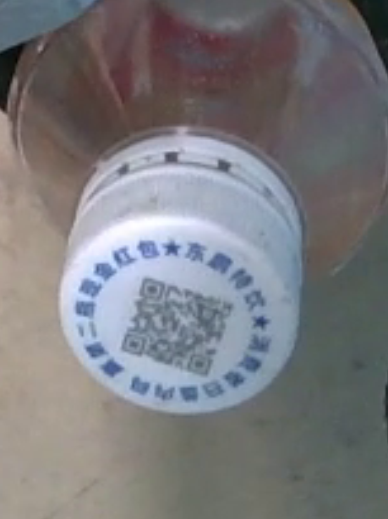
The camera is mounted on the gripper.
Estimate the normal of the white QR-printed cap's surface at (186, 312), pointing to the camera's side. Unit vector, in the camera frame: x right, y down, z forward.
(-0.08, 0.54, -0.84)

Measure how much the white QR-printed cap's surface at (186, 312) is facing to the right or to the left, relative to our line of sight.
6 deg left.

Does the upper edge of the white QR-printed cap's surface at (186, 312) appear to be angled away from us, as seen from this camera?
No.

